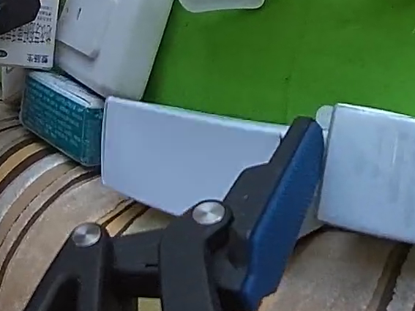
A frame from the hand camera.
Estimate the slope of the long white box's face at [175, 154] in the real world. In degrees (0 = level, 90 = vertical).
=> 4°
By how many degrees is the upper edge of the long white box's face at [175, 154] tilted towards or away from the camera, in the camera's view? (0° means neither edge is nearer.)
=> Towards by 1°
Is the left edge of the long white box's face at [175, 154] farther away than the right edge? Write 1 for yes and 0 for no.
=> 1
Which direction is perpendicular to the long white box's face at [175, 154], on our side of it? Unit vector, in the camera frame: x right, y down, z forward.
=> (-0.59, 0.02, -0.81)
